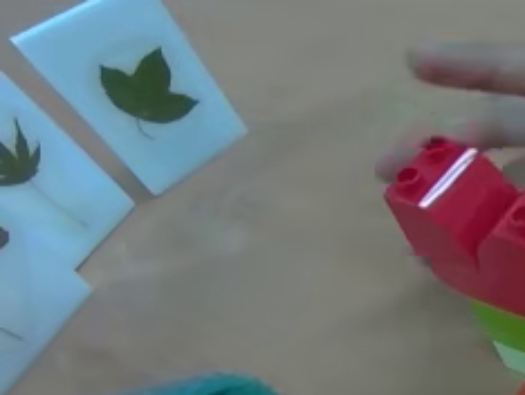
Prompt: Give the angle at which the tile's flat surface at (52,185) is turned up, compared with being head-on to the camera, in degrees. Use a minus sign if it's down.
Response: -12

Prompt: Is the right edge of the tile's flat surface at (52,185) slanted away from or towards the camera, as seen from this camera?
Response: away from the camera

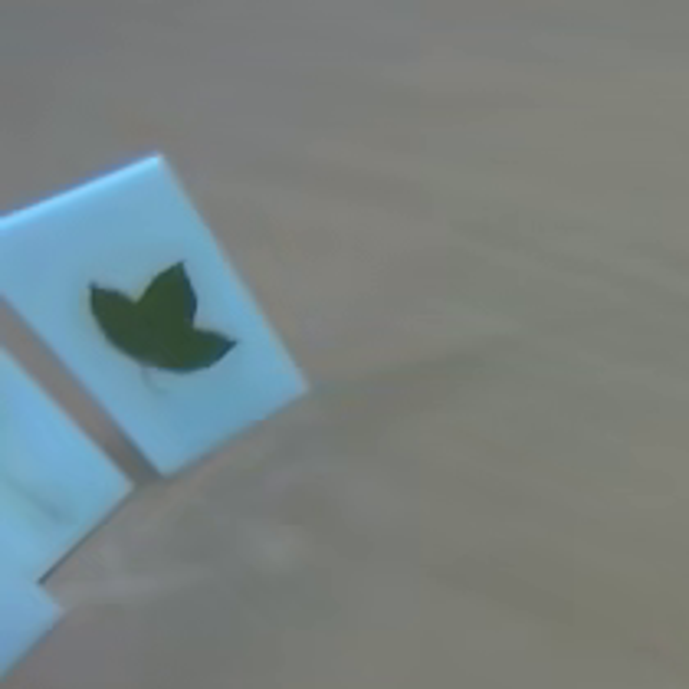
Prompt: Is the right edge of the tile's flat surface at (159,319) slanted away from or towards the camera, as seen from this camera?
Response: away from the camera

